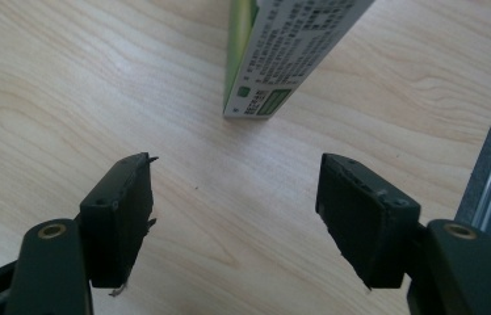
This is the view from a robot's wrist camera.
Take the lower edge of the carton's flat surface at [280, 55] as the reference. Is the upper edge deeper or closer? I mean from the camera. Closer
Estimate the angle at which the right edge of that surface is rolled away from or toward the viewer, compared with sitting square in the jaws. 0°
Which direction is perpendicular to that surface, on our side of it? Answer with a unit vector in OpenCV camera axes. x=0.02, y=0.99, z=-0.16
